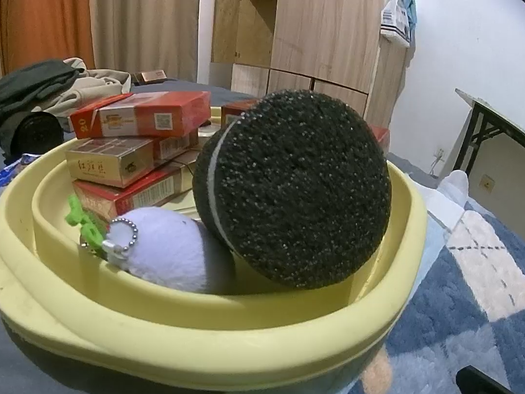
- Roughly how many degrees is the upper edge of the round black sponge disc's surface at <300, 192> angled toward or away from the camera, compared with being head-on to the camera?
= Toward the camera by 3°.
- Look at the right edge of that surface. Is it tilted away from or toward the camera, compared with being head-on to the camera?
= Away from the camera.
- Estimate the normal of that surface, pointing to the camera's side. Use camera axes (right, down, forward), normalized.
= (0.35, 0.05, -0.94)
